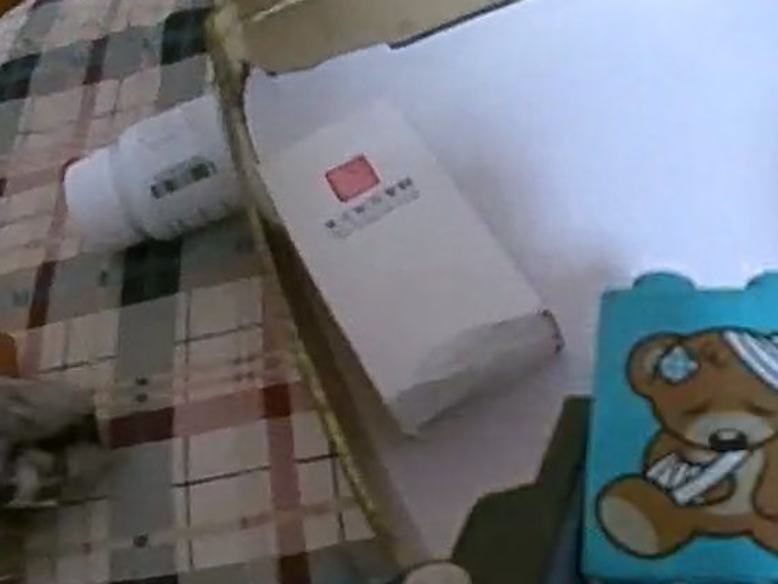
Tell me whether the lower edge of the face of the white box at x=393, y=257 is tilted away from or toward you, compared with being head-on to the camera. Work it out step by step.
Normal (right, down, forward): x=-0.18, y=-0.52, z=-0.84
Result: toward me

